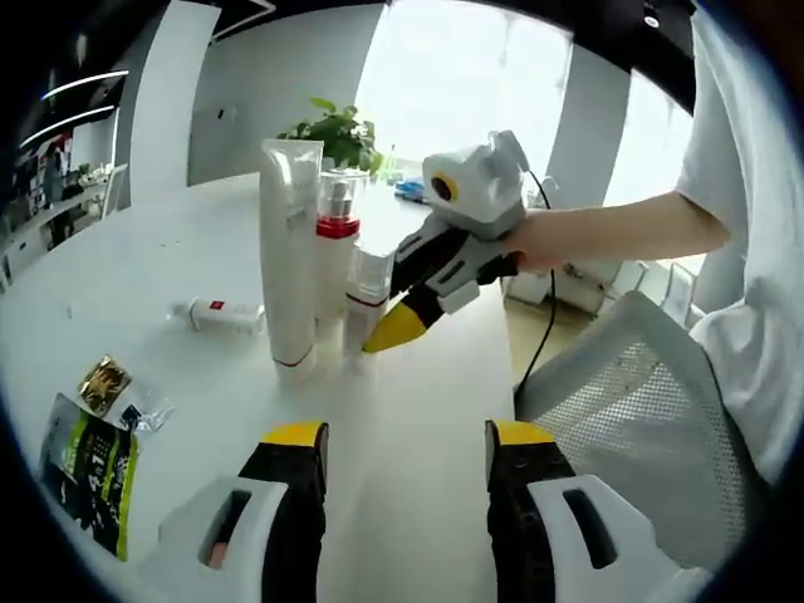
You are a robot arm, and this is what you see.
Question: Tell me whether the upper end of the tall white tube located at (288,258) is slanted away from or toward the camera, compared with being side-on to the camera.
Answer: toward

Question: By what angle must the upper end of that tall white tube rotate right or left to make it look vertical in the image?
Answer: turn it 1° right

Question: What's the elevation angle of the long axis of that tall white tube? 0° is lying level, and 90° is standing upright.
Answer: 87°

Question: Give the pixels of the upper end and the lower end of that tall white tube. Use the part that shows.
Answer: (294,139) and (298,378)

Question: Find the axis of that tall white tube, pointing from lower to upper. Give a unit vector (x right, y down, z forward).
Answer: [0.16, -0.85, -0.50]

